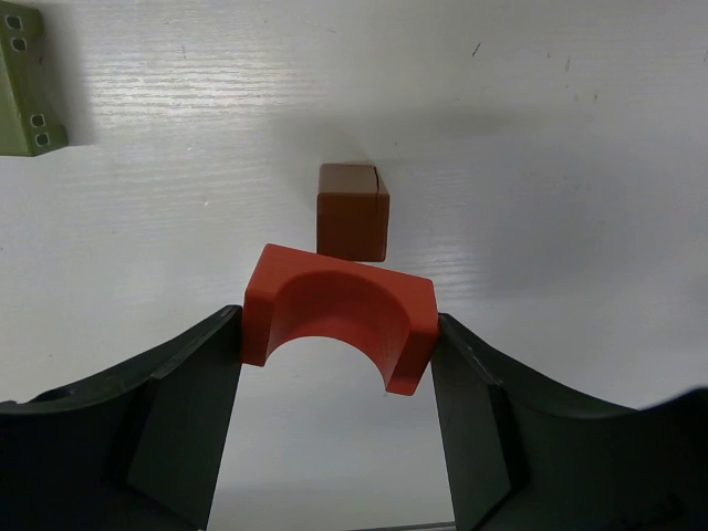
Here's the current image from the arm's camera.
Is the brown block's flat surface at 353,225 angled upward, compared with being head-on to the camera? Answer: No
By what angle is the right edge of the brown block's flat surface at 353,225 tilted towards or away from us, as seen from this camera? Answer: 3 degrees away
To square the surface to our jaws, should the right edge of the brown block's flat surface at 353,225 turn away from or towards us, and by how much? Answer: Turn it 3 degrees towards us
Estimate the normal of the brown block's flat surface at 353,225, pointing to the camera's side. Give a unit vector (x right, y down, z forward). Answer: [0.05, 0.44, -0.90]
